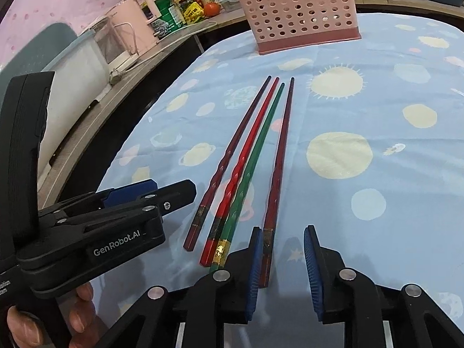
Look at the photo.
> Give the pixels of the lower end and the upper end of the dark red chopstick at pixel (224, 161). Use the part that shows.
(186, 250) and (270, 75)
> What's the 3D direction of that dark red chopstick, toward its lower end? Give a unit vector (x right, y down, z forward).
x=-0.36, y=0.82, z=-0.45
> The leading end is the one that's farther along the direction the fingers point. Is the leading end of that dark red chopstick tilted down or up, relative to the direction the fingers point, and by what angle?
44 degrees up
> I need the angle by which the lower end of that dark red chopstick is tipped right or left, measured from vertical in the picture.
26 degrees left
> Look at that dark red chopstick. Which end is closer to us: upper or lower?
The lower end
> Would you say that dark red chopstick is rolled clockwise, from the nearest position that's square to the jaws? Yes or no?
Yes
